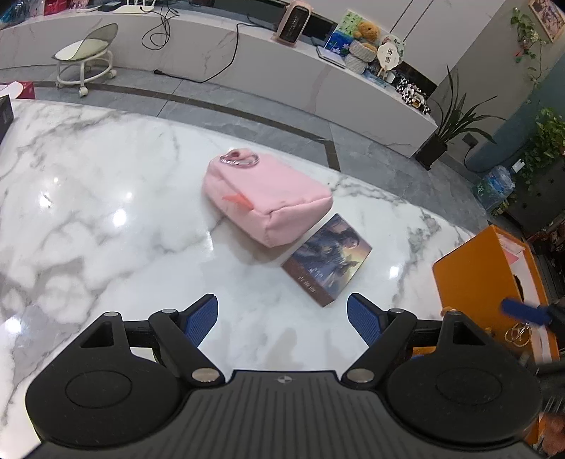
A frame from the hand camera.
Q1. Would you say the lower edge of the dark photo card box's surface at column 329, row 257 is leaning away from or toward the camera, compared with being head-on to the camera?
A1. toward

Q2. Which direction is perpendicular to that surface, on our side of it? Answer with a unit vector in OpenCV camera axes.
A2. (0.37, -0.53, -0.76)

